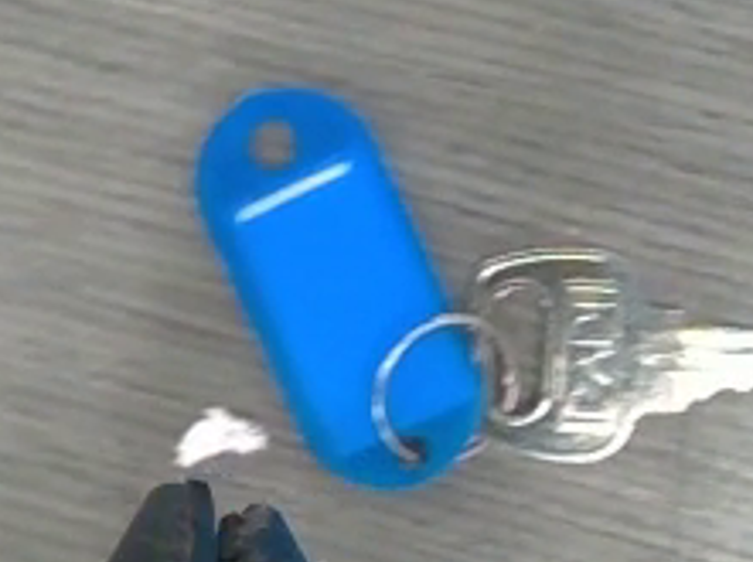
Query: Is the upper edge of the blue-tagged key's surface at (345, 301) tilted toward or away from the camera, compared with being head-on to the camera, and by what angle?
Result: 0 degrees.
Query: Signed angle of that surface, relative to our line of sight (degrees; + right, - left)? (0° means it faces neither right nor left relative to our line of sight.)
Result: 3
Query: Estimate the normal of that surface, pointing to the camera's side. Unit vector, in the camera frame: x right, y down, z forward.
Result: x=0.07, y=-0.02, z=-1.00
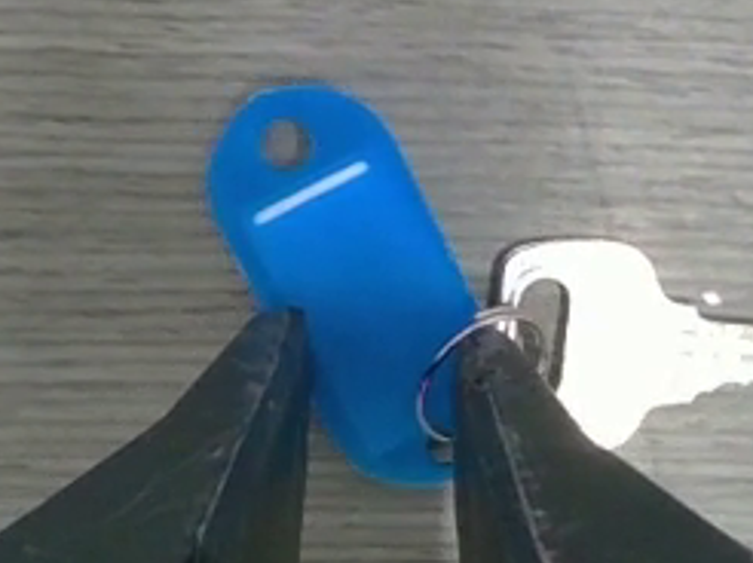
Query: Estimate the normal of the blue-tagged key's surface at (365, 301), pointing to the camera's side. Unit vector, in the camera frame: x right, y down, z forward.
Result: x=0.07, y=0.21, z=-0.98
